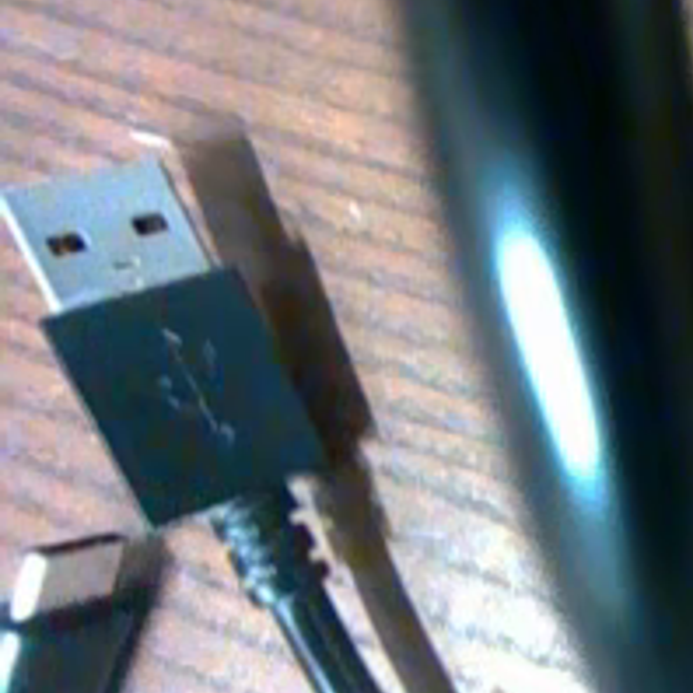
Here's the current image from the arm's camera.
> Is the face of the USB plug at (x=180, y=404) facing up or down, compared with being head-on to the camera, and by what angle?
3° up.
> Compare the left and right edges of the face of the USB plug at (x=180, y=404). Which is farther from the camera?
The left edge.
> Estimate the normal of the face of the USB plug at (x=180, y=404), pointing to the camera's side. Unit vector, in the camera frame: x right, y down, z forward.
x=-0.15, y=-0.10, z=-0.98
